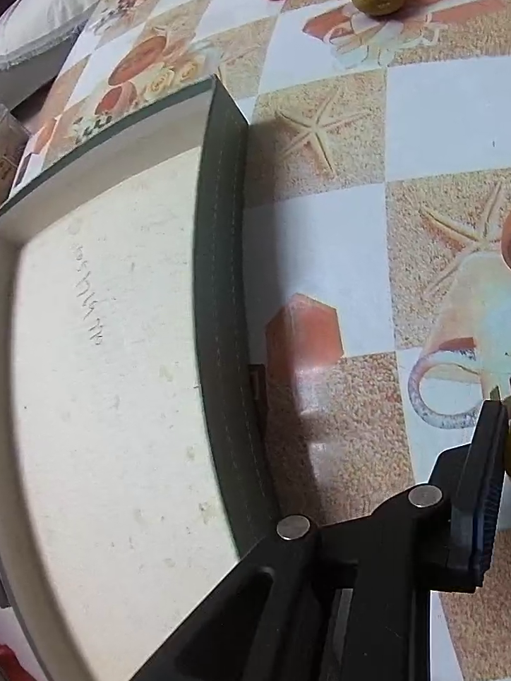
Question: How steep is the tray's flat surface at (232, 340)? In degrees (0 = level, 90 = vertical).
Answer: 87 degrees

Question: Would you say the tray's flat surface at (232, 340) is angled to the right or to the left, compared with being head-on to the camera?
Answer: right

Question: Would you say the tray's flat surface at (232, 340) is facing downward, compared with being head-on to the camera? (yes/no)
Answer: no

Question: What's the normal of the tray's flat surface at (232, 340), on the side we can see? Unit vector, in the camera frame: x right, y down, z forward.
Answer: (0.89, -0.20, -0.40)

